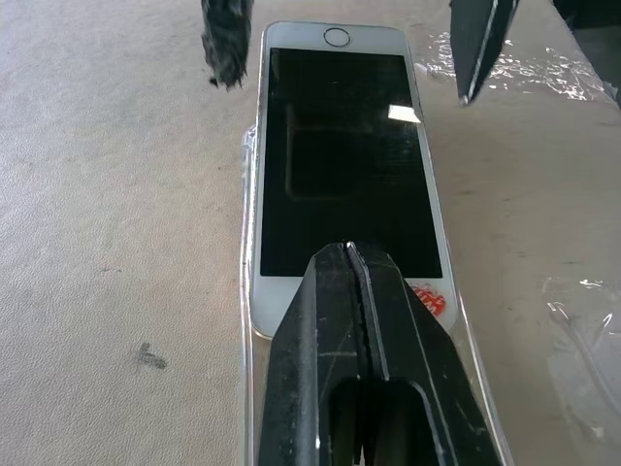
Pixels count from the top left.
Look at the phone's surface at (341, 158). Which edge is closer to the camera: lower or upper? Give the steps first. Normal (right, down, forward): x=0.10, y=-0.43, z=-0.90
Result: The lower edge.
